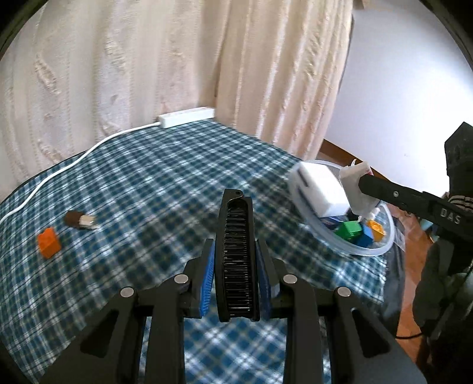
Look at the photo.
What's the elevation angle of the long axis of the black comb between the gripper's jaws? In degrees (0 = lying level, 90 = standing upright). 3 degrees
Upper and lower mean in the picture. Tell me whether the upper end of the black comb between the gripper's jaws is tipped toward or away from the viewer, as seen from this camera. away
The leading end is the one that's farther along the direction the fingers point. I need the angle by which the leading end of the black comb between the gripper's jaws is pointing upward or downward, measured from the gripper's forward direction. 31 degrees up
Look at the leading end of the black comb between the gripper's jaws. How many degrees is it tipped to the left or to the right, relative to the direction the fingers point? 1 degree left
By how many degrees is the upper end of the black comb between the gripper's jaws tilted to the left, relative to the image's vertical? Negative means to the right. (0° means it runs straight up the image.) 2
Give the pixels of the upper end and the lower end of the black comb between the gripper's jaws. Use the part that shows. [234, 188] and [238, 321]
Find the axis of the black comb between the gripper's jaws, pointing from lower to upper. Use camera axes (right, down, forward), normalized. x=-0.03, y=-0.70, z=0.71
